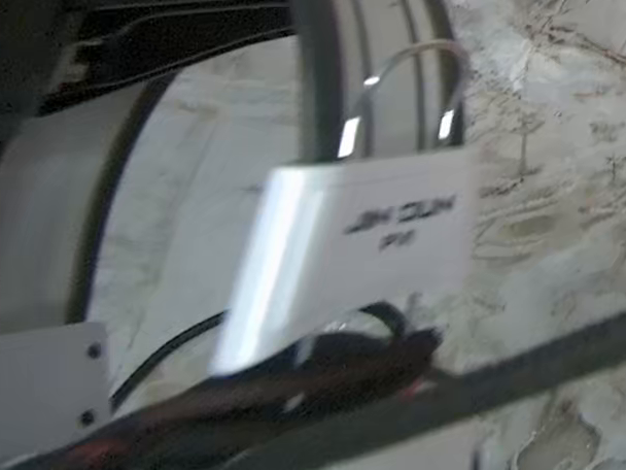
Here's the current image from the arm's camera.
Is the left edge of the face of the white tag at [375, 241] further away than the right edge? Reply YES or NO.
NO
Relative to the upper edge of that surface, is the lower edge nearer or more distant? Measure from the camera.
more distant
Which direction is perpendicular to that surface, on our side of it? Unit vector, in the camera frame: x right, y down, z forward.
(0.44, 0.30, -0.85)
